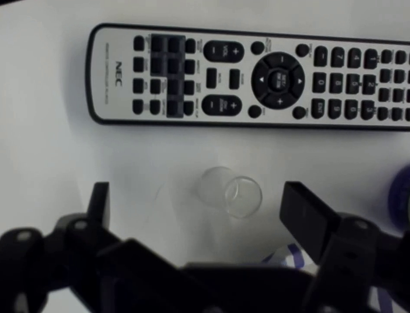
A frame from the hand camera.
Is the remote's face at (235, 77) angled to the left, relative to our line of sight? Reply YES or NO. NO
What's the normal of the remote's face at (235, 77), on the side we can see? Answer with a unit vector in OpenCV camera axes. [0.32, 0.11, -0.94]
